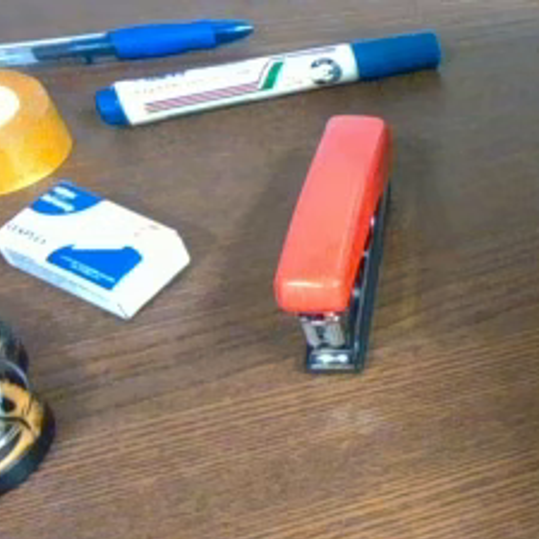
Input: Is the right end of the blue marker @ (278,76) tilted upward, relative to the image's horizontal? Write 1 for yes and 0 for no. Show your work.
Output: Ends: right (440,46); left (98,109)
Result: 1
